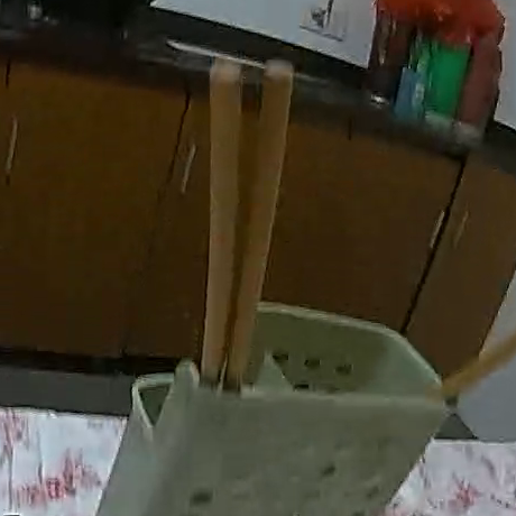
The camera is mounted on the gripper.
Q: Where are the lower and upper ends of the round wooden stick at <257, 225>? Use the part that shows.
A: <230, 389> and <274, 60>
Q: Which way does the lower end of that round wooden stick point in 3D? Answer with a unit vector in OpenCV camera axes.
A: (-0.12, 0.71, 0.70)
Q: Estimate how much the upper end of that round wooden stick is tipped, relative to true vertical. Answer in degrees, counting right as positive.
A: -8
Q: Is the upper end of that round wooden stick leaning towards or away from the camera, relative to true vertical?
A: Towards
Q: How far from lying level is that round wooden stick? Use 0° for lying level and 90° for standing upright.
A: 62°
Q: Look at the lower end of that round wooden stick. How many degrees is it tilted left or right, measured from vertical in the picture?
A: 8° left
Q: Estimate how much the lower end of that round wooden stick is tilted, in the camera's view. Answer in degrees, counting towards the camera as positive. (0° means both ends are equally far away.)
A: -44
